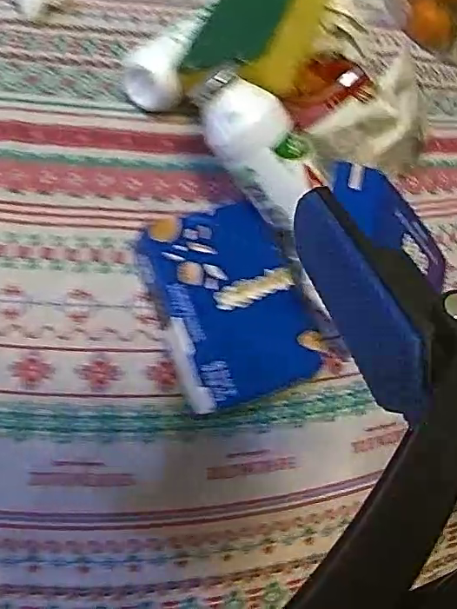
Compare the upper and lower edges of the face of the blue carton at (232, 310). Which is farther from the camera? the upper edge
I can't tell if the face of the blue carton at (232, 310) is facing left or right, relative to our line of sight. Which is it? right
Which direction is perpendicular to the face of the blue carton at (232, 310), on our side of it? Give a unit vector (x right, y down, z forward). [0.34, -0.32, -0.88]
